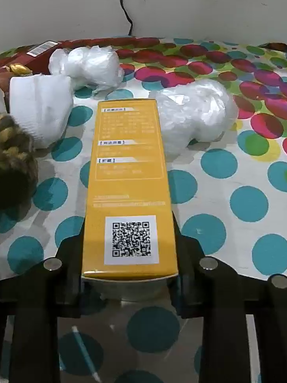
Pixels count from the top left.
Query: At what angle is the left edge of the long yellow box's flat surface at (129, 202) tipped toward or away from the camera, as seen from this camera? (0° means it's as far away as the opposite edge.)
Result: Away by 3°.
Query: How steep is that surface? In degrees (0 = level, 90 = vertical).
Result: 4°.
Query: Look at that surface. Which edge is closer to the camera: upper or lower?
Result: Lower.
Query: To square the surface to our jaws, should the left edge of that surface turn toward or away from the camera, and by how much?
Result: Turn it toward the camera by 3°.
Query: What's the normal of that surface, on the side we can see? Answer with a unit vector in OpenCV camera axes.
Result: [0.01, -0.50, -0.87]
